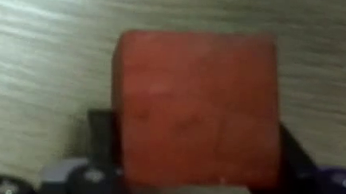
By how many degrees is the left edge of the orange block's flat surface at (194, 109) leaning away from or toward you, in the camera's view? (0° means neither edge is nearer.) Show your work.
Normal (right, down, forward): x=0.18, y=-0.23, z=-0.96
Result: 12 deg toward me
